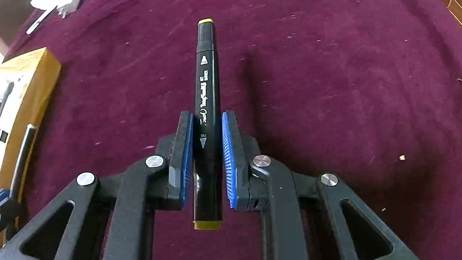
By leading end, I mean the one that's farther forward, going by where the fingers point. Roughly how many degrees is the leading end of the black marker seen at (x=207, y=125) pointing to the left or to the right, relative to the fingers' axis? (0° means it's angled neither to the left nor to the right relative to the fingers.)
0°

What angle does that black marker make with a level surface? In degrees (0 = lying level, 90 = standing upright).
0°

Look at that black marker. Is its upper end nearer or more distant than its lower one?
more distant

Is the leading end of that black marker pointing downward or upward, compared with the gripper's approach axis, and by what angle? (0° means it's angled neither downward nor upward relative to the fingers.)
up by 37°

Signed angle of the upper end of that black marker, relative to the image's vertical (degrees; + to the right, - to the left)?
0

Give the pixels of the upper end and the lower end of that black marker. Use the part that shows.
(x=206, y=18) and (x=207, y=229)

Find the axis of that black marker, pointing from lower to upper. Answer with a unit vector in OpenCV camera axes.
x=-0.06, y=-0.93, z=0.36

